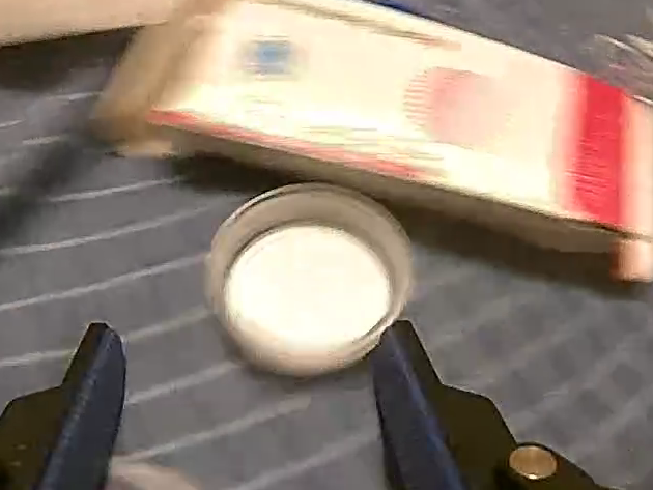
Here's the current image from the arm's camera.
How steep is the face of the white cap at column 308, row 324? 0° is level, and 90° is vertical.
1 deg
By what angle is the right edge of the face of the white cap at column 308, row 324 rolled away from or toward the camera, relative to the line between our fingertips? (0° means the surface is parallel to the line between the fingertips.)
away from the camera by 6 deg
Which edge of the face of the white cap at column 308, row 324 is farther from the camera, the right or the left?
the right edge
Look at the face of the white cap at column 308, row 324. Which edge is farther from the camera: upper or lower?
the upper edge
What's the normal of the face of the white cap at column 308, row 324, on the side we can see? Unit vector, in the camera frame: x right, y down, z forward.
[0.22, -0.55, -0.80]
